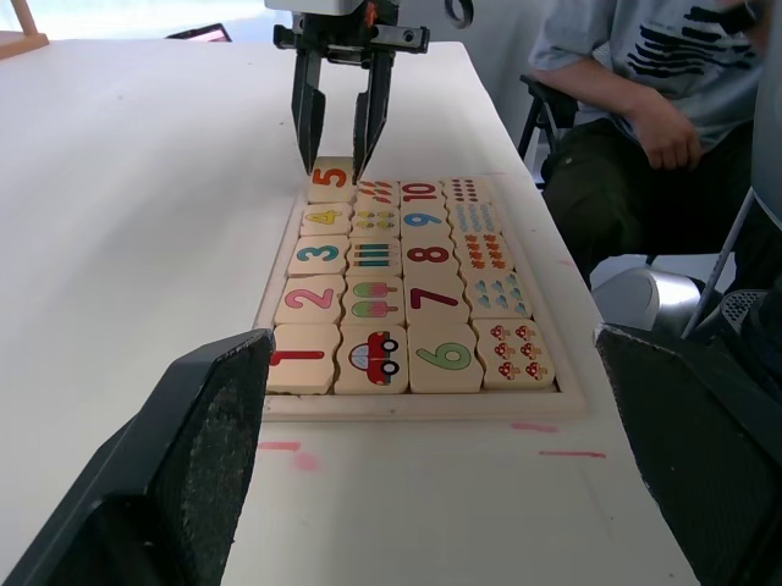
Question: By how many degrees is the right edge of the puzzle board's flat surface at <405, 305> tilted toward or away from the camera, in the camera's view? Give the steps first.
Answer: Normal (right, down, forward): x=0.00, y=-0.79, z=-0.62
Result: Away by 2°.

